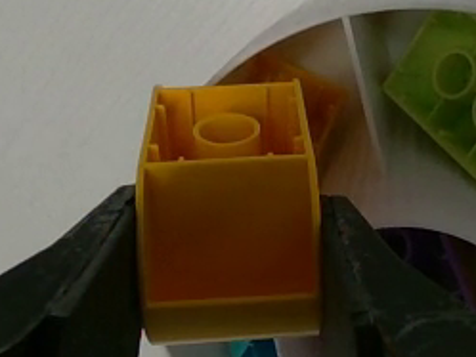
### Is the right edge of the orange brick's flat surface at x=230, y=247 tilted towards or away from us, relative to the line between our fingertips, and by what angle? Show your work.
Normal (right, down, forward): x=-0.02, y=0.00, z=-1.00
Line between the fingertips: x=1.00, y=0.00, z=-0.04
Result: 1 degree away from us

